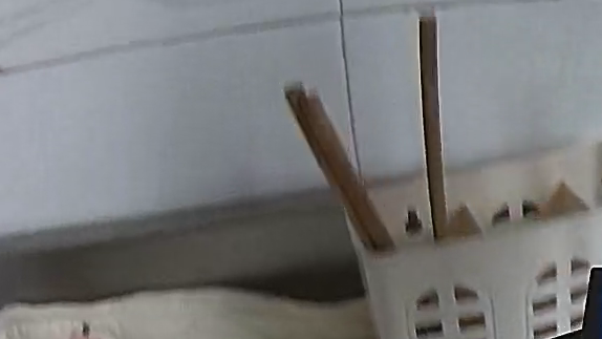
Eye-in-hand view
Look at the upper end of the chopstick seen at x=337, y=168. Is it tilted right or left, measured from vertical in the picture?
left

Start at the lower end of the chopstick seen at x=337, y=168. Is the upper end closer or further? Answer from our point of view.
closer

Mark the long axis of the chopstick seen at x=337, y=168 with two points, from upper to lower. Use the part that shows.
x=294, y=82 and x=385, y=253

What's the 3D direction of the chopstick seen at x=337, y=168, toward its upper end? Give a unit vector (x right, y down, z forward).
[-0.39, -0.64, -0.66]

